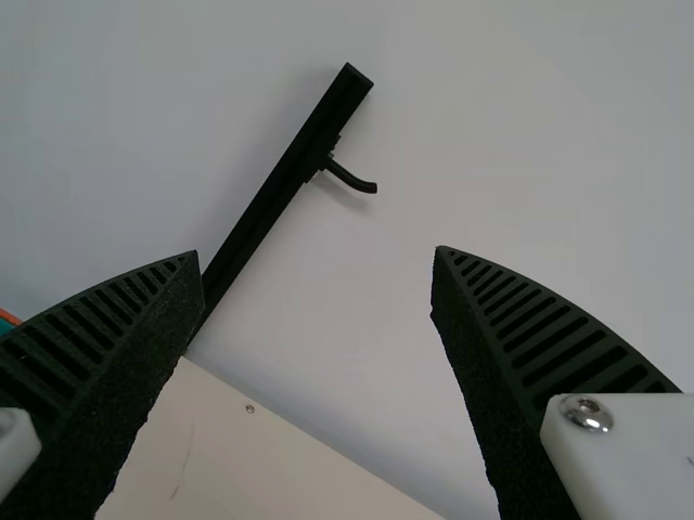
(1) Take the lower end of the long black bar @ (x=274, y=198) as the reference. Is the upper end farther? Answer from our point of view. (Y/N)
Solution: N
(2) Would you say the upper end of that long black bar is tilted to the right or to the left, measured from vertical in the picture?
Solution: to the right
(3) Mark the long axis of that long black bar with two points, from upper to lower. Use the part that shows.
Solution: (x=362, y=74) and (x=188, y=321)
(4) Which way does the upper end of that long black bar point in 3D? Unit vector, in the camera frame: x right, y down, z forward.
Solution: [0.60, -0.73, -0.33]
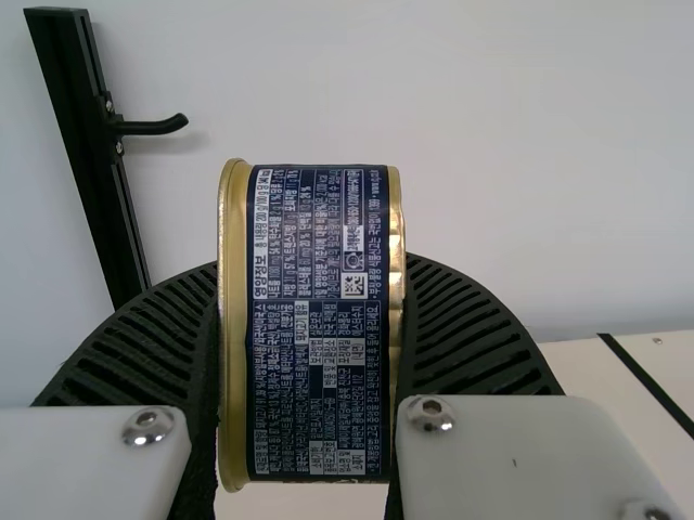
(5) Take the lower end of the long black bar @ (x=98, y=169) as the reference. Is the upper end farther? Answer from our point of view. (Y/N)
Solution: N
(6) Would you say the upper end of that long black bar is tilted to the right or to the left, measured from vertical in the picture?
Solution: to the left
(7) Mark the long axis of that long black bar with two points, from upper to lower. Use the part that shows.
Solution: (x=56, y=7) and (x=133, y=304)
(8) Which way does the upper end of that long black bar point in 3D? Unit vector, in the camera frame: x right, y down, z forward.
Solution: [0.07, -0.83, -0.55]
